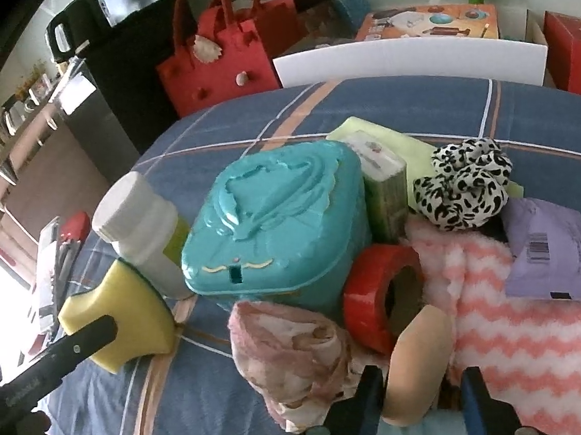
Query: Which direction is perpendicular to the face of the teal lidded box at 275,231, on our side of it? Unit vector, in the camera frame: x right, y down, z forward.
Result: [-0.38, -0.59, -0.71]
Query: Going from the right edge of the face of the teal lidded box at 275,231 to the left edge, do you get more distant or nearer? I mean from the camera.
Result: more distant
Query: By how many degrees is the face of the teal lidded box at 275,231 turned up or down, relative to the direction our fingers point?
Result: up by 38°
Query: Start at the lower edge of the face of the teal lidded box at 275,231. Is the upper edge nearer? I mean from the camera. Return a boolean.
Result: false
